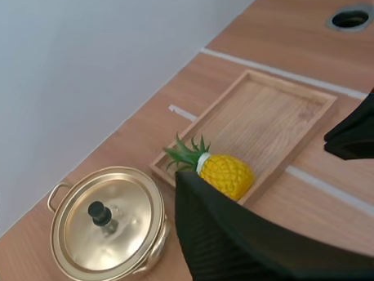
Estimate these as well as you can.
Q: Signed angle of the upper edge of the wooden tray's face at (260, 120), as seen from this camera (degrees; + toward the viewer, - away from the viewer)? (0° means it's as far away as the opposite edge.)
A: -39
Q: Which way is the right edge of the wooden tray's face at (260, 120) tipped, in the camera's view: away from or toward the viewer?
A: toward the viewer
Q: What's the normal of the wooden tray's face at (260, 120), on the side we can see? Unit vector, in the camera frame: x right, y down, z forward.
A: x=-0.28, y=-0.58, z=-0.76
